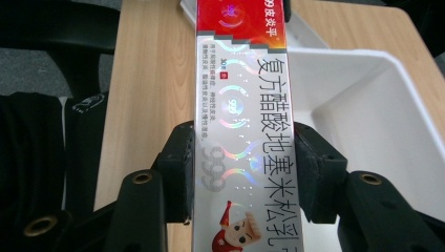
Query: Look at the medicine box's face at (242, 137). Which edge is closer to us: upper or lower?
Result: the lower edge
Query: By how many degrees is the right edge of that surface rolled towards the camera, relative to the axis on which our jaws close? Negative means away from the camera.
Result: 0
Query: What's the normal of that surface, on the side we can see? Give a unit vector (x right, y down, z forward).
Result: (0.00, -0.23, -0.97)
